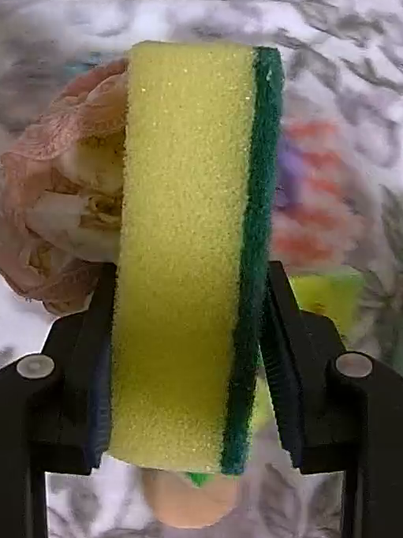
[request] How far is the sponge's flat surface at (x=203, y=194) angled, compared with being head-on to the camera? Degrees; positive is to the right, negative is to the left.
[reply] -4
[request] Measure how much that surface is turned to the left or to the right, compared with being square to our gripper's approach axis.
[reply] To the left by 7 deg
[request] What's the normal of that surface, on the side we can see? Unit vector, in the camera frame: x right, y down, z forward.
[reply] x=-0.07, y=0.18, z=-0.98
